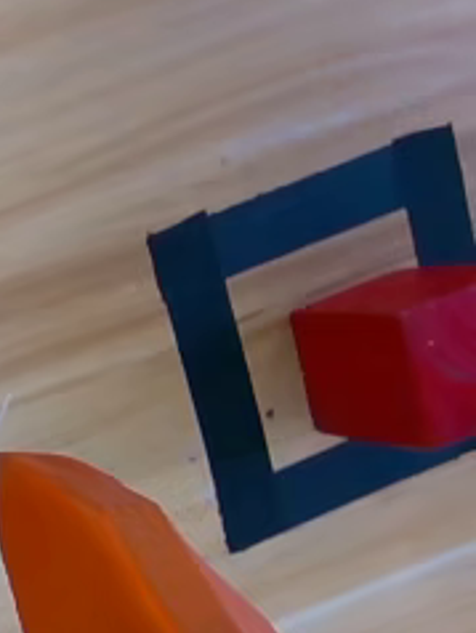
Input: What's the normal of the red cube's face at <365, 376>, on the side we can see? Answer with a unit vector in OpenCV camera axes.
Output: x=-0.76, y=0.28, z=-0.59
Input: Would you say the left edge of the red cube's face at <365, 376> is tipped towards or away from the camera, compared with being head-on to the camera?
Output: away
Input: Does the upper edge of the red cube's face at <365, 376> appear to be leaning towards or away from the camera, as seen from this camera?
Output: towards
